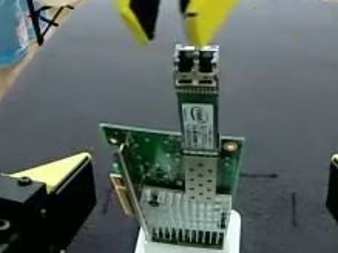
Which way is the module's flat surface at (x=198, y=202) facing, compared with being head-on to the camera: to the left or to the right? left
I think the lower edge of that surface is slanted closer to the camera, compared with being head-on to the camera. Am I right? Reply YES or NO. NO
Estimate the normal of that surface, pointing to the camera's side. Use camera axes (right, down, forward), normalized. [-0.15, 0.75, -0.65]
